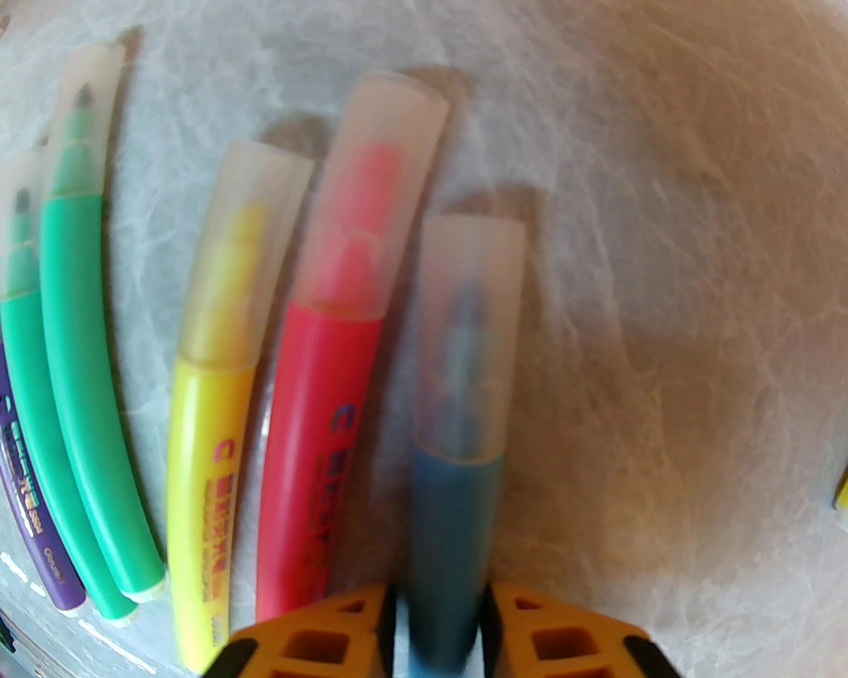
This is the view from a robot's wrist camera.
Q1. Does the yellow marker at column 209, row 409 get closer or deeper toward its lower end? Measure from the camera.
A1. deeper

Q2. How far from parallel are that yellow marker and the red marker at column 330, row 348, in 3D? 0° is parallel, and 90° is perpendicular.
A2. 2°

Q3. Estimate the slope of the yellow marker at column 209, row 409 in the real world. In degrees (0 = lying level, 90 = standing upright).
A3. 4°

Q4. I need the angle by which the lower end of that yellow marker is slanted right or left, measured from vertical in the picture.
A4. left by 7°

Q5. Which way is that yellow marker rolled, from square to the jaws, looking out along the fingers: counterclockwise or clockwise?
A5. clockwise

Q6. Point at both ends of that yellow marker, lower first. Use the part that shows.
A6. column 205, row 673 and column 271, row 147

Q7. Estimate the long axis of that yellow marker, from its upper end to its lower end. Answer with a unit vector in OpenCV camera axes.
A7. [-0.28, 0.95, 0.13]

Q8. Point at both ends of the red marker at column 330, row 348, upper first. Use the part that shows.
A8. column 408, row 77 and column 282, row 625

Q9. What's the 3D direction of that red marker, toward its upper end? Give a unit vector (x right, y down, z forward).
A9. [0.26, -0.96, -0.10]

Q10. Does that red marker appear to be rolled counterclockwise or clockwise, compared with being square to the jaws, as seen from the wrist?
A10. clockwise

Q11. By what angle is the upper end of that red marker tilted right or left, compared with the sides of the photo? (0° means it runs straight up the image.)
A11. right by 13°

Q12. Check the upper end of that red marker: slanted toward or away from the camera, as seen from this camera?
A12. toward

